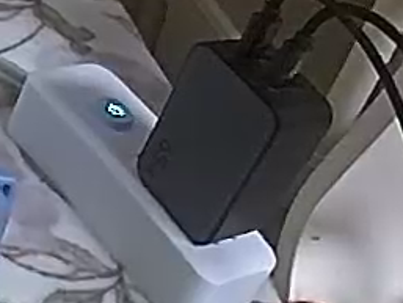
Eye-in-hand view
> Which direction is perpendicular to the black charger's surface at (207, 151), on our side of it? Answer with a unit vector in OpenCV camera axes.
[-0.61, 0.18, -0.77]
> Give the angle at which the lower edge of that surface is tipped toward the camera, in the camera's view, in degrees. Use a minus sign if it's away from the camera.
-13
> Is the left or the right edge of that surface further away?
left
